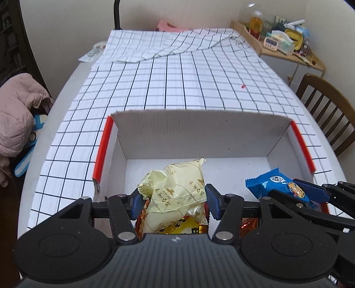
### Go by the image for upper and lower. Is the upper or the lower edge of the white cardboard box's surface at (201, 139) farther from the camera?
Lower

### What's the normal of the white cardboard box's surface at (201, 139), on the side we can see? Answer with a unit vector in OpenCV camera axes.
[0.04, 0.76, -0.65]

